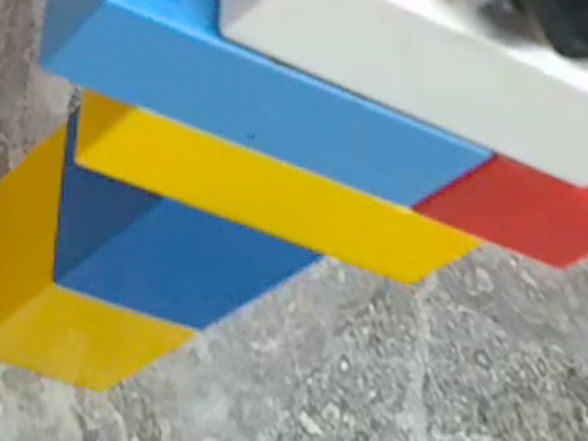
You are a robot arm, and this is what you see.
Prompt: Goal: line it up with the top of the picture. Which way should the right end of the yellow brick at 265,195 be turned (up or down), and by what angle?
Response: Turn it up by 20°

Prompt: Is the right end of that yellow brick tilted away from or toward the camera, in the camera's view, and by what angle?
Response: Away by 13°

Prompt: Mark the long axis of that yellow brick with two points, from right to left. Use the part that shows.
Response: 471,270 and 73,125

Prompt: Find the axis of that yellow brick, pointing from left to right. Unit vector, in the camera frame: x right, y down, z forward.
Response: [0.93, 0.29, 0.24]

